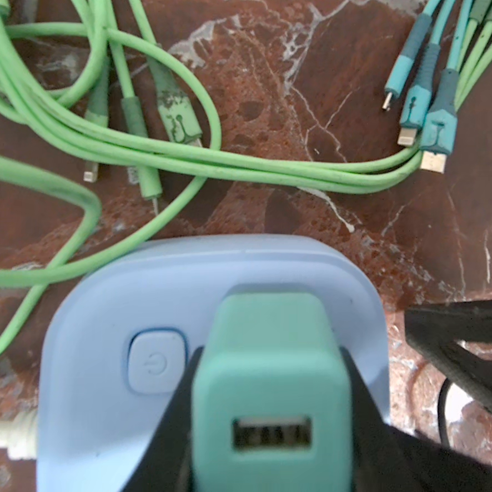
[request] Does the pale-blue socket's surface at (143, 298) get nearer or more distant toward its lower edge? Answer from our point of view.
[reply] more distant
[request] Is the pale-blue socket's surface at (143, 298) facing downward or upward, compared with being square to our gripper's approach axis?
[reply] up
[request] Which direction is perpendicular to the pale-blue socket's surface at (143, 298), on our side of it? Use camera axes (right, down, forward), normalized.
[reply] x=0.10, y=0.18, z=-0.98
